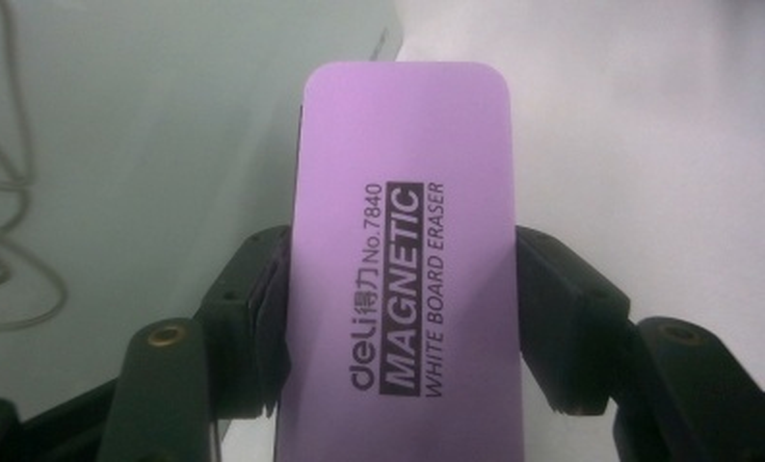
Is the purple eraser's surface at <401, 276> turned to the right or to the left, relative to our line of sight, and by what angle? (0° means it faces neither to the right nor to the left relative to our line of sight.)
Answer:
5° right.
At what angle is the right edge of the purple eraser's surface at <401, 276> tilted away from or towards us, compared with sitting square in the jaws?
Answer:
1° towards.
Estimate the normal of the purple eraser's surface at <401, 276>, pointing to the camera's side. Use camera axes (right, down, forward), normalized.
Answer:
[0.04, -0.17, -0.98]
